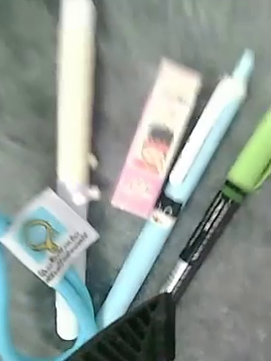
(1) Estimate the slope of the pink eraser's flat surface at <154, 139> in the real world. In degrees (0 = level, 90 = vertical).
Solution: 2°
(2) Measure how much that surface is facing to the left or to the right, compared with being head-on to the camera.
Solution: 4° left
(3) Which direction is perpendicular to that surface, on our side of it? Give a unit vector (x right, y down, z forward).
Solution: (-0.11, 0.08, -0.99)
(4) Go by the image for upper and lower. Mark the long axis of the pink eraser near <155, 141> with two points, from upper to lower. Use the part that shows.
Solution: <184, 66> and <128, 211>
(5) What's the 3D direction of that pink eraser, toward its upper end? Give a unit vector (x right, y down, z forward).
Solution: (0.36, -0.93, -0.11)
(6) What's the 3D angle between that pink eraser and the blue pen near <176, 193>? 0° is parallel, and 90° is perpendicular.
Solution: 6°
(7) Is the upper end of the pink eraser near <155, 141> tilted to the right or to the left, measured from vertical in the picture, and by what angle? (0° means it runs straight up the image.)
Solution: 21° right
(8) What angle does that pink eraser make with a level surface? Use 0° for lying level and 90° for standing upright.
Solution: 1°
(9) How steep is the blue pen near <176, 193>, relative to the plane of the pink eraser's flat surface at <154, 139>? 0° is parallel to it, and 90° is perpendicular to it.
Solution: 1°
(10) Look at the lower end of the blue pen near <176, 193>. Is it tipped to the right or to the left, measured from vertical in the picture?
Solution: Left
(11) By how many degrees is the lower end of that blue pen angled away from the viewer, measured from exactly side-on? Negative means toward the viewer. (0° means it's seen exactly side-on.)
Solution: 5
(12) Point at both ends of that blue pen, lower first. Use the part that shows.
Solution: <104, 329> and <251, 52>
